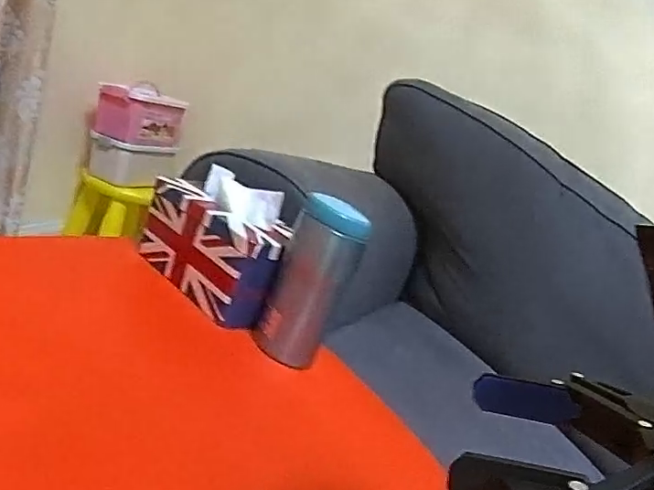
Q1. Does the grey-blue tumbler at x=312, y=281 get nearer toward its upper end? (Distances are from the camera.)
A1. yes

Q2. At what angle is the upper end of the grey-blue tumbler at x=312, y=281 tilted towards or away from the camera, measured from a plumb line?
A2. away by 1 degree

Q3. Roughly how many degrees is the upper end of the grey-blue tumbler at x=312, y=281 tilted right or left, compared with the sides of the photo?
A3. right by 22 degrees

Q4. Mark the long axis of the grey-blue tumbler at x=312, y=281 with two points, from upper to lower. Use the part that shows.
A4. x=342, y=200 and x=278, y=360

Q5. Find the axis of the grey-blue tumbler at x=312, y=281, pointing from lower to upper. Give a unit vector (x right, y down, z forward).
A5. [0.39, -0.90, -0.21]

